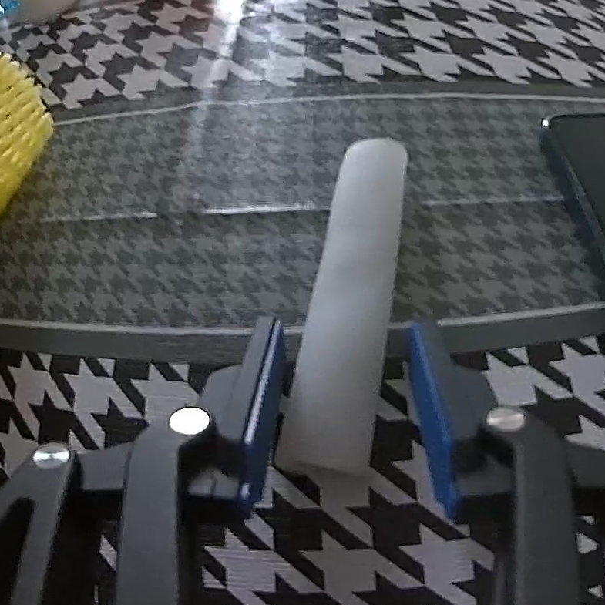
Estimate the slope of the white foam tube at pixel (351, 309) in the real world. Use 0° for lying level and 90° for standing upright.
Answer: 1°
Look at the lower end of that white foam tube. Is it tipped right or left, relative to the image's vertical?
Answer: left
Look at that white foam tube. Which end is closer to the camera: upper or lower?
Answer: lower
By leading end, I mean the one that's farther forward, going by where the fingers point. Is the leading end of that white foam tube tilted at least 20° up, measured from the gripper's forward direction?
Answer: yes
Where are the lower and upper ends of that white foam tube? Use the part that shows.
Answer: (320, 479) and (379, 137)
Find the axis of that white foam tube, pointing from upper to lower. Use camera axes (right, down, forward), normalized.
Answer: x=-0.20, y=0.89, z=-0.41
